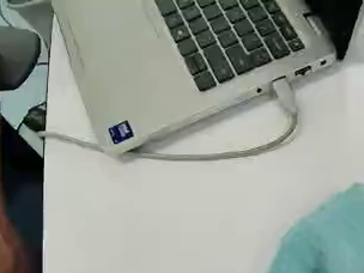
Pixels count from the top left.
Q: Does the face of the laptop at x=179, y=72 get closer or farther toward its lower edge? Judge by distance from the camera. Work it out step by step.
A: Normal (right, down, forward): x=-0.39, y=-0.61, z=-0.69
Result: closer
